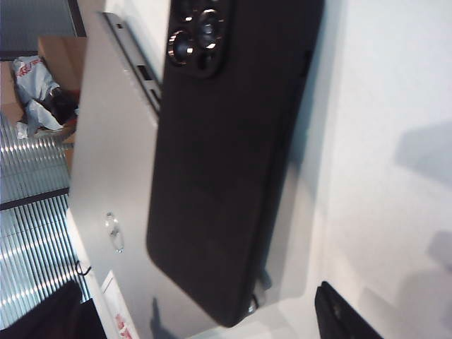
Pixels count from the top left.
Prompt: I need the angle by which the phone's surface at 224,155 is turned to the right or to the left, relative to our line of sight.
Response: 43° to the left

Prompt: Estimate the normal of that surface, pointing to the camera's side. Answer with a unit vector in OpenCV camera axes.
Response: [-0.68, 0.13, -0.72]

